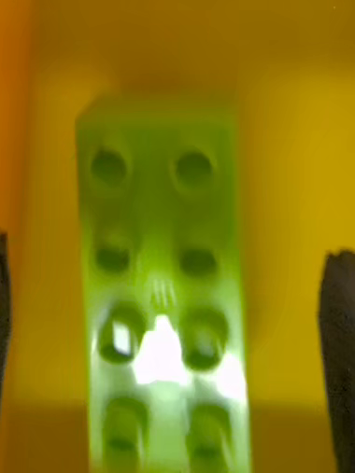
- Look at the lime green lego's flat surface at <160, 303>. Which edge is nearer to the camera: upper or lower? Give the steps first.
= Normal (right, down, forward): [-0.06, 0.28, -0.96]
Result: The upper edge.
